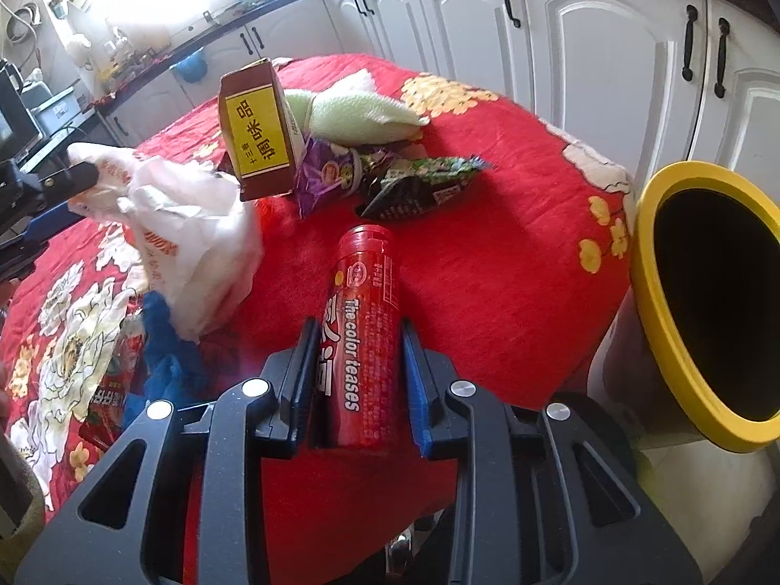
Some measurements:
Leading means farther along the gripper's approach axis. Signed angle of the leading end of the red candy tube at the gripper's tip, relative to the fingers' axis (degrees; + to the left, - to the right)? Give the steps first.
Ends: upper x=368, y=224; lower x=351, y=450
Axis, lower to upper (right, down, forward): [0.01, -0.84, 0.55]
Fingers: [-0.09, -0.39, 0.92]
Result: -5
